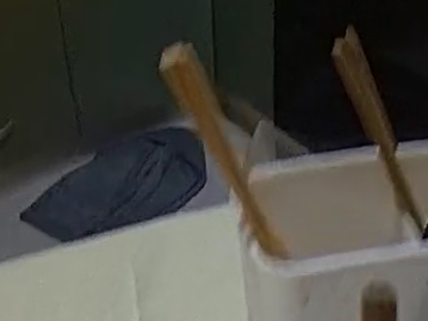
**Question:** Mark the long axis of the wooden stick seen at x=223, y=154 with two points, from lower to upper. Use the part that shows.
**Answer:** x=277, y=262 and x=170, y=46

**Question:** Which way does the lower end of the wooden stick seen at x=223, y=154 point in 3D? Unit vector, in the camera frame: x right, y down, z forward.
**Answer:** x=0.39, y=0.76, z=0.53

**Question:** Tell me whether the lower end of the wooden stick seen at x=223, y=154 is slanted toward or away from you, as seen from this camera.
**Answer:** Away

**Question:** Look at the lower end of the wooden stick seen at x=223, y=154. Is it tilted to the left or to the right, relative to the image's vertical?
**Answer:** Right

